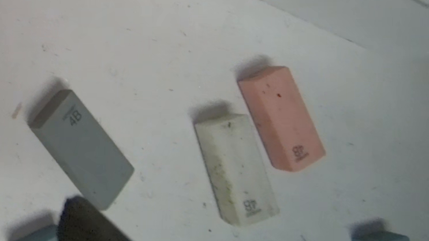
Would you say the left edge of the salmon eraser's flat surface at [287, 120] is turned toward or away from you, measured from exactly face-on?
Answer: toward me
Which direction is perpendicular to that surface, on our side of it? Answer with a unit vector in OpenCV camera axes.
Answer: x=0.76, y=0.02, z=-0.65
